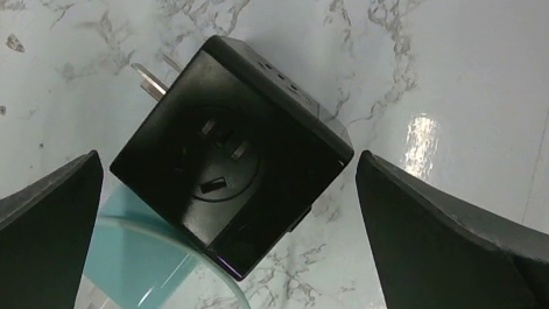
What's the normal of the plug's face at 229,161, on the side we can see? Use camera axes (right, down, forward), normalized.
[-0.10, 0.17, -0.98]
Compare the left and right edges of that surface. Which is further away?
the left edge
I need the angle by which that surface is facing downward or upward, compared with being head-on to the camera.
11° downward
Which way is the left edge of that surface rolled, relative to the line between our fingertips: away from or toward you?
away from me
